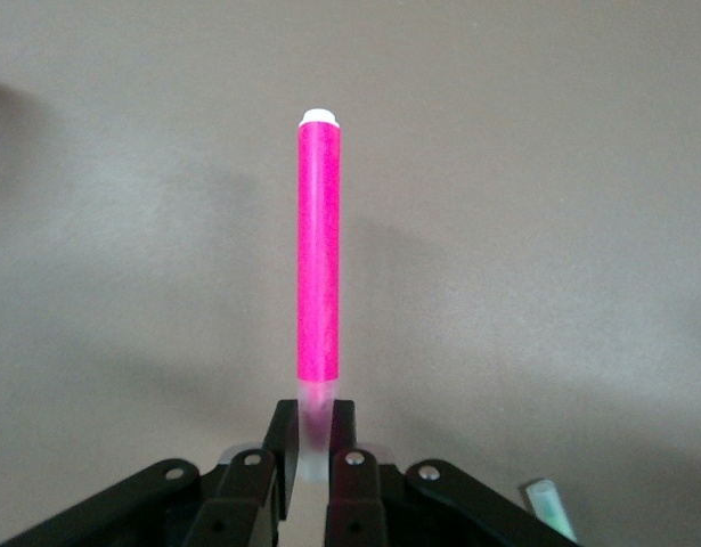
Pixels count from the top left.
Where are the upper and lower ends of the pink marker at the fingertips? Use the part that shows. (318, 109) and (315, 480)
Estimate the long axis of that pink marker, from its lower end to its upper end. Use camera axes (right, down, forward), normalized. [0.01, -1.00, -0.03]
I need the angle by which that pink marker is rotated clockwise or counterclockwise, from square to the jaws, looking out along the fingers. clockwise by 2°
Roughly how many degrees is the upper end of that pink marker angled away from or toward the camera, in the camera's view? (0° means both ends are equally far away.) toward the camera by 5°
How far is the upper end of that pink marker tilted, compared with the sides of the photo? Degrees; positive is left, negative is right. 0
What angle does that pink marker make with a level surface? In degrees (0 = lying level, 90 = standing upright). 7°
